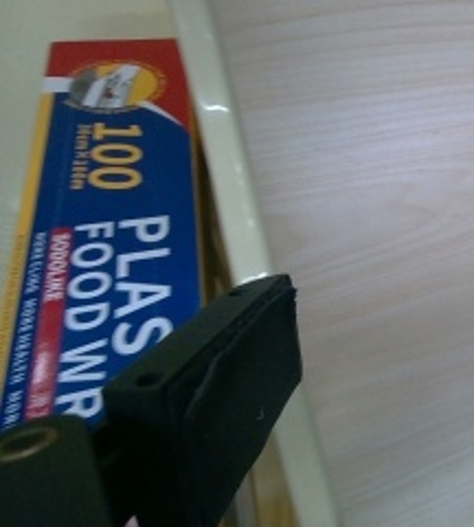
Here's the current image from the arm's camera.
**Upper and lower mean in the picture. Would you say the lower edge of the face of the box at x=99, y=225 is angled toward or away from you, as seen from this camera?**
toward

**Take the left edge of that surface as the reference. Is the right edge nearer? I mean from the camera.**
yep

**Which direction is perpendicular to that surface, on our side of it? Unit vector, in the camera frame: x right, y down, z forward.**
[-0.20, -0.58, -0.79]

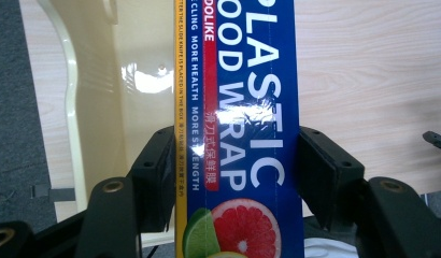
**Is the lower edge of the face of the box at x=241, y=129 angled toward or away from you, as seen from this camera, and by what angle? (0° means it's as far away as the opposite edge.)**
8° toward

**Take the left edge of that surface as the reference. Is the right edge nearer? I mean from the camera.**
nope

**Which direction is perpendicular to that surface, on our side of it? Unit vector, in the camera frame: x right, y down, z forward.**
[0.17, -0.14, -0.98]

